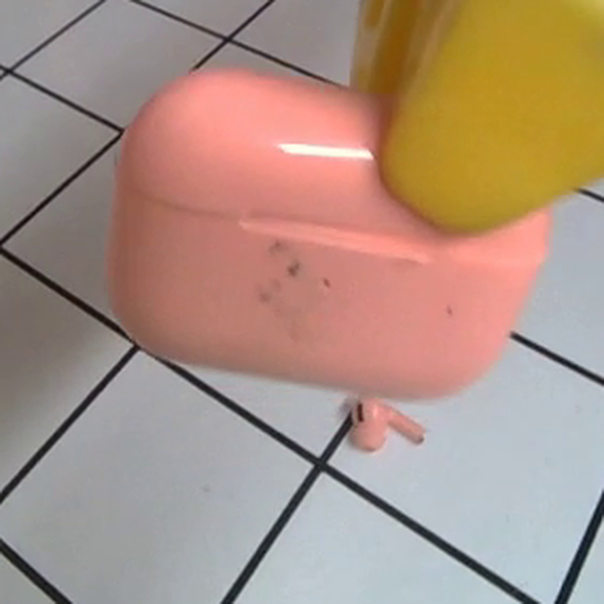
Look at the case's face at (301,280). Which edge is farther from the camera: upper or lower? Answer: Lower.
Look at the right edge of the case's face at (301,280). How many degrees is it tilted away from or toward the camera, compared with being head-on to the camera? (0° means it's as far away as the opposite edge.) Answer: Away by 2°.
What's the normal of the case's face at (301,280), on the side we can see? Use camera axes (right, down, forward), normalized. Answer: (0.02, 0.57, -0.82)
